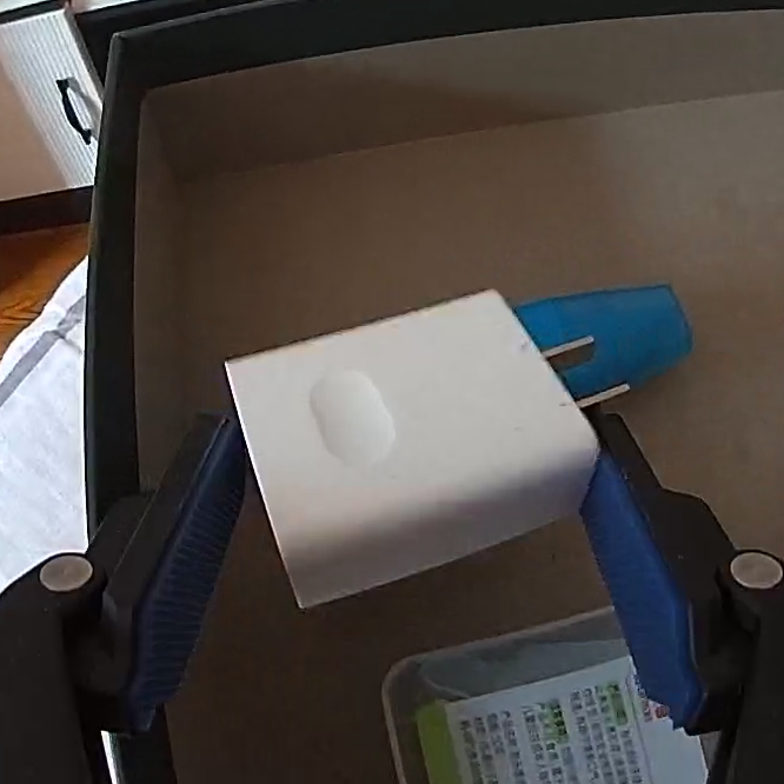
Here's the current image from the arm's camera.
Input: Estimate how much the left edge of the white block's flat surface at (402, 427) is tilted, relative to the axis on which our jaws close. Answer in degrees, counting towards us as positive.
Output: -1
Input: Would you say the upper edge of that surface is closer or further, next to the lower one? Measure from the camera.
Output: Further
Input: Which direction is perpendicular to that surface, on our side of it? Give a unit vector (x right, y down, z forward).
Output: (-0.01, -0.58, -0.82)
